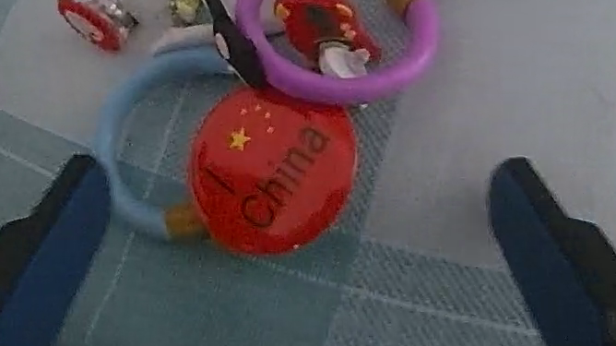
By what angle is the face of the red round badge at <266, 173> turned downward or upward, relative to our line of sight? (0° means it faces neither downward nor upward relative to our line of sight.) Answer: 12 degrees up.
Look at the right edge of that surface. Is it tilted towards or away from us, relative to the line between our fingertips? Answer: Towards.
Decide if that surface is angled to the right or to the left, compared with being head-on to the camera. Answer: Left.
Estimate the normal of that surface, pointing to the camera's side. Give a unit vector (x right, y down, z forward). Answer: [-0.37, -0.18, -0.91]
